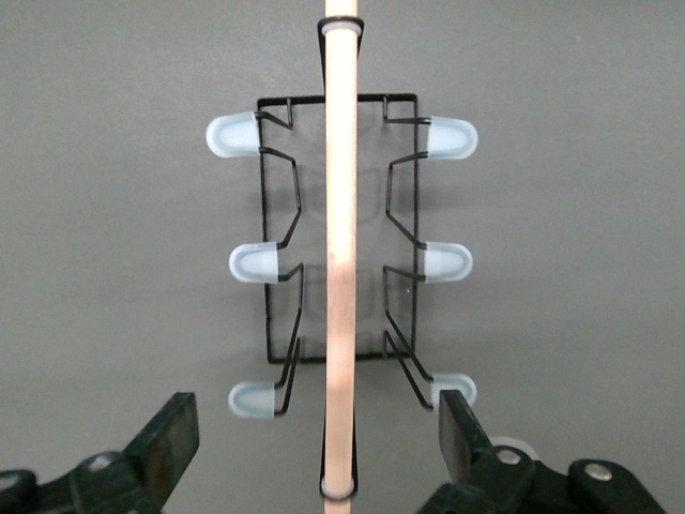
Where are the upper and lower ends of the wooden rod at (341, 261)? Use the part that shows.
(343, 26) and (339, 496)
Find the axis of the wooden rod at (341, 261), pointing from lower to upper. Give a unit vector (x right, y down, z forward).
x=0.01, y=-0.99, z=-0.16
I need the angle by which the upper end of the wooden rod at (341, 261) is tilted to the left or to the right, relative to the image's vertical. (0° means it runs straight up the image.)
0°.
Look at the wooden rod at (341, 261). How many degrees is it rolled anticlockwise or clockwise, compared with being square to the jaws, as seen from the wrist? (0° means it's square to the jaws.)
2° clockwise.
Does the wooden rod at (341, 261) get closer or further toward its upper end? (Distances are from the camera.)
Closer.
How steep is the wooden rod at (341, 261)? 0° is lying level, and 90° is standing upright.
1°.
